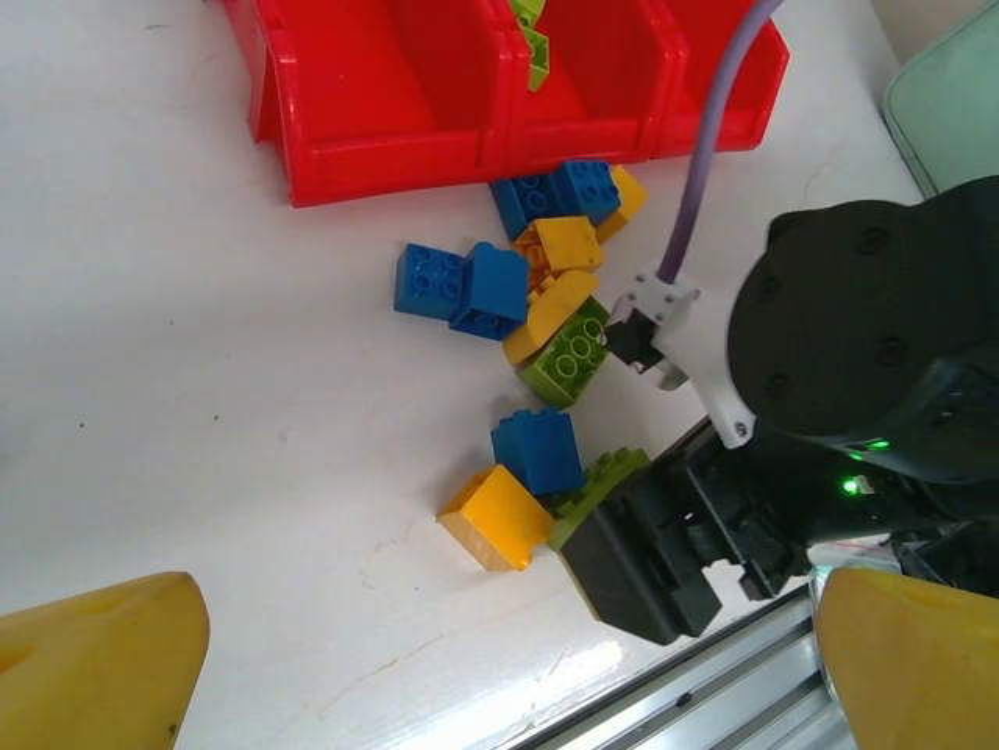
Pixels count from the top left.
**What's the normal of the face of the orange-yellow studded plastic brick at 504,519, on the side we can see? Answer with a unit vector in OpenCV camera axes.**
[0.40, -0.27, -0.88]

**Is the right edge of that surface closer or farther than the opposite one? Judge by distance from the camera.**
Farther.

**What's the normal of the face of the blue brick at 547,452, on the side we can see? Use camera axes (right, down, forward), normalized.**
[0.41, -0.27, -0.87]

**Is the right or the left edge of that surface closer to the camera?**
The left edge.

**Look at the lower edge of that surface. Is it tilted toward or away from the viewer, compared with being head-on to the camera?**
Toward the viewer.

